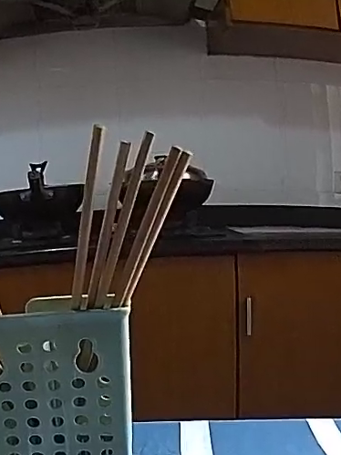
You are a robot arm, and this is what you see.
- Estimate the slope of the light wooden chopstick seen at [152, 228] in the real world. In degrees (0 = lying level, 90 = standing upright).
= 60°
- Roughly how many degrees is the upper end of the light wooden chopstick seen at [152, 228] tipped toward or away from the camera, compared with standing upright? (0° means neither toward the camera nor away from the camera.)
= 19° toward
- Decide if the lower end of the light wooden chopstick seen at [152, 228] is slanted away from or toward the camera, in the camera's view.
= away
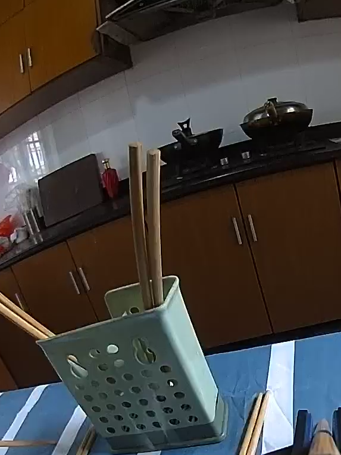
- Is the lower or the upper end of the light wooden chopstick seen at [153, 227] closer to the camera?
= upper
